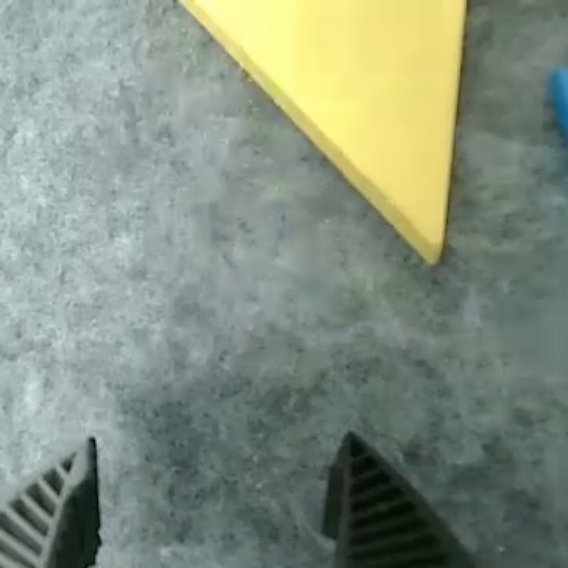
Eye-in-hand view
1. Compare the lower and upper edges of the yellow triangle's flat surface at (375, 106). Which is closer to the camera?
Lower.
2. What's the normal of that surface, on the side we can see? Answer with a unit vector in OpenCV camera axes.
x=-0.10, y=-0.23, z=-0.97
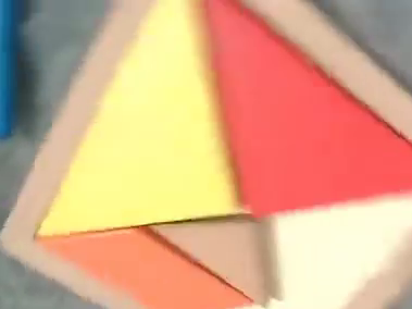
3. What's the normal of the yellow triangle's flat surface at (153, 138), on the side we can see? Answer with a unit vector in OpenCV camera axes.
x=-0.30, y=0.22, z=-0.93
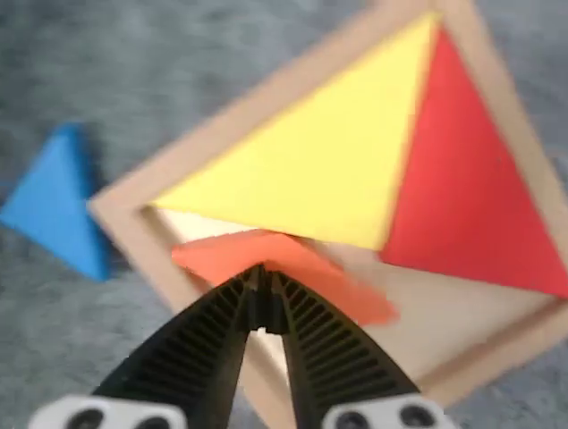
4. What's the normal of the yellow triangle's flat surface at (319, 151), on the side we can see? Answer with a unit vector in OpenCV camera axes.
x=0.05, y=0.22, z=-0.97
